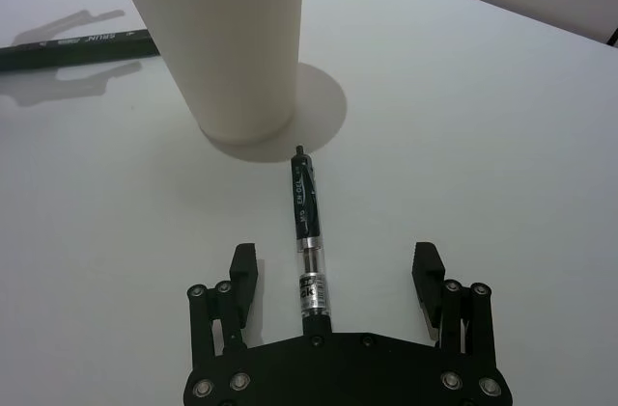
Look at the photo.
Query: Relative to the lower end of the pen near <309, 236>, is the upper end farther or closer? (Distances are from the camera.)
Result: farther
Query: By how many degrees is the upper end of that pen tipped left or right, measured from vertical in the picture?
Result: left by 6°
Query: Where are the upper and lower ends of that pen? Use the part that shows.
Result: <299, 146> and <319, 334>
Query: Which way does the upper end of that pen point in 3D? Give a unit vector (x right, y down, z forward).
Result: (-0.09, -0.87, 0.49)
